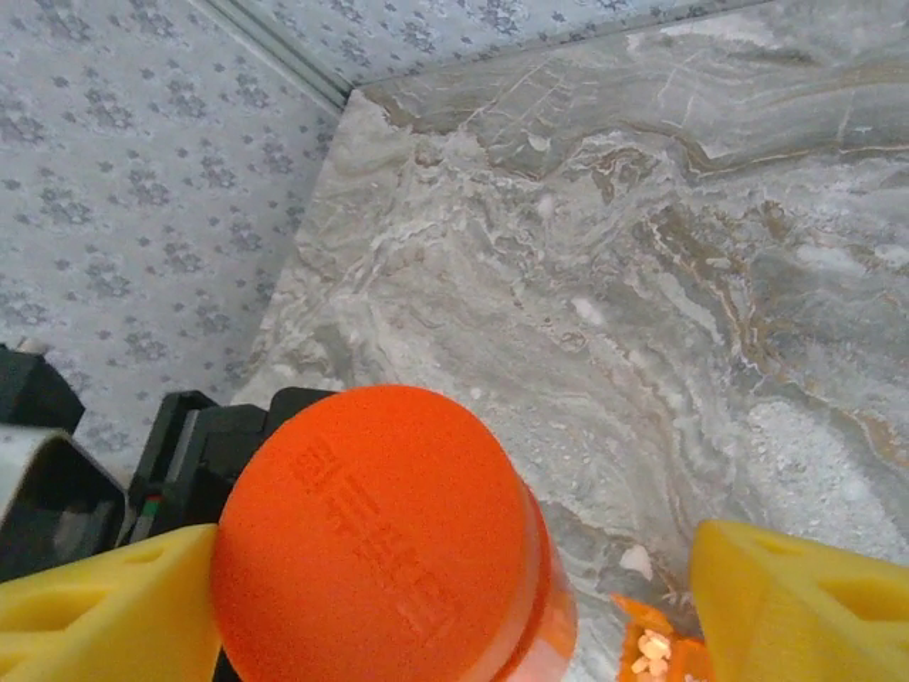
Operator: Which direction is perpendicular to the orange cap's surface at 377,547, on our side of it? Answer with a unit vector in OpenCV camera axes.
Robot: [-0.22, -0.52, -0.83]
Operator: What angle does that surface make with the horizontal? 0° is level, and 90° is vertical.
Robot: 26°
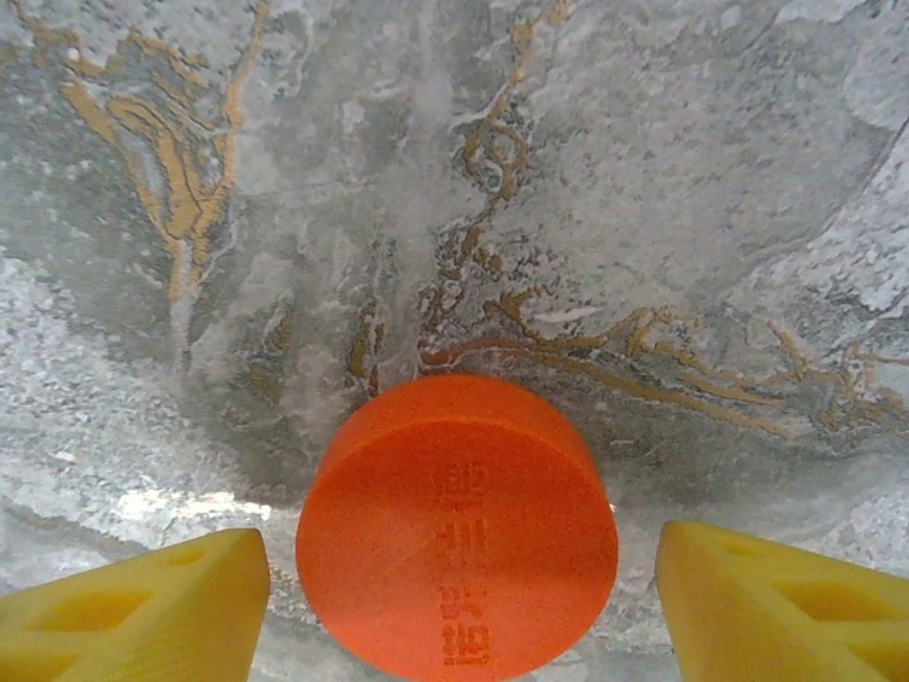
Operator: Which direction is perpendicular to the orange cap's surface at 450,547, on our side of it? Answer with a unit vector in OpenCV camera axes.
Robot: [-0.01, 0.28, -0.96]
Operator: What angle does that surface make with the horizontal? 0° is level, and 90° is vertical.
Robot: 1°
